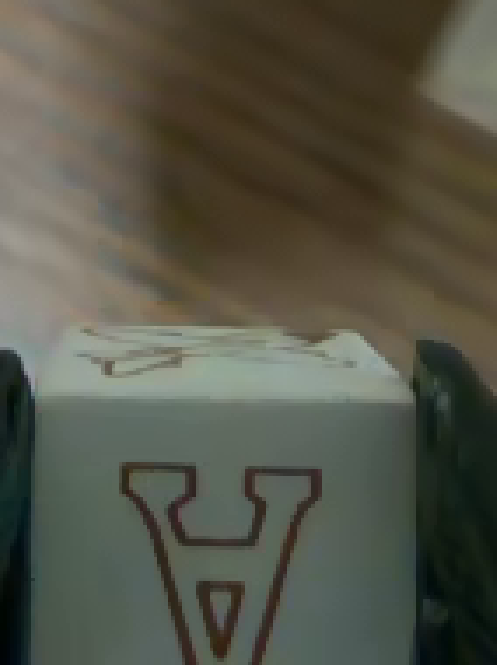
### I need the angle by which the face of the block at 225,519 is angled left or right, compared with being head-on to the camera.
4 degrees right

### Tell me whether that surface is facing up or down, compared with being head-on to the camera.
Down

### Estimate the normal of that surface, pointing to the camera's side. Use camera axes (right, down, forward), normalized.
[0.08, 0.09, -0.99]

